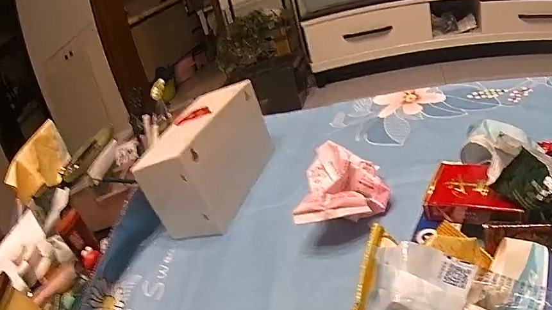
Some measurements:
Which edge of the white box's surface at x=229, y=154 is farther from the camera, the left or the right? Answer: right
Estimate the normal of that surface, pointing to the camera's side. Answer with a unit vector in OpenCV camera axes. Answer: [0.83, -0.13, -0.54]
